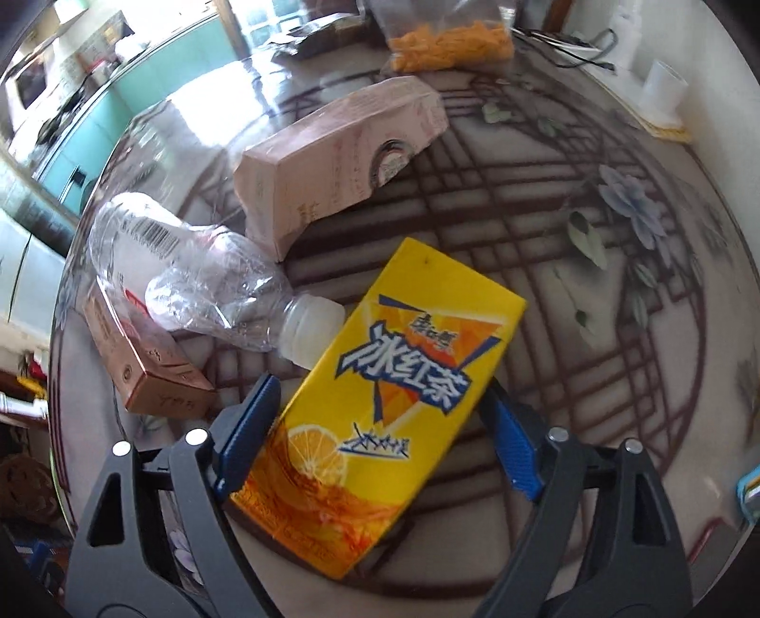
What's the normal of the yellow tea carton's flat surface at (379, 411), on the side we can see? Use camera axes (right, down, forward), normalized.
x=-0.11, y=-0.33, z=-0.94
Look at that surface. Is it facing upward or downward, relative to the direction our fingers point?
up
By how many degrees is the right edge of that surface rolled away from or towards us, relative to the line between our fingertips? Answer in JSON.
{"direction": "towards", "degrees": 7}
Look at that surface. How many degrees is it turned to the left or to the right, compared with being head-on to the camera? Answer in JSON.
{"direction": "left", "degrees": 6}
